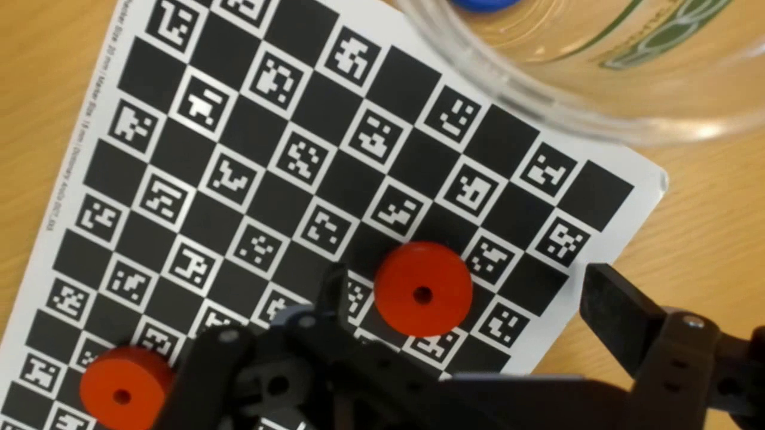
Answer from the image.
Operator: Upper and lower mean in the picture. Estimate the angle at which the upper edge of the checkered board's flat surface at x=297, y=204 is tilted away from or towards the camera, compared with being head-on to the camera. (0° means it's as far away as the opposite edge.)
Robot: towards the camera by 14°
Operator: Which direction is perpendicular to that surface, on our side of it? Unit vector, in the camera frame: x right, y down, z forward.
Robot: [-0.05, 0.25, -0.97]
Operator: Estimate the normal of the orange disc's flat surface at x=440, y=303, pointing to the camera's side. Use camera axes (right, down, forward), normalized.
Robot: [-0.05, 0.22, -0.97]
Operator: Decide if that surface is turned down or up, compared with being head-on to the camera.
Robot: down
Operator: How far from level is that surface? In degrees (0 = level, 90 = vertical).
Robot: 2°
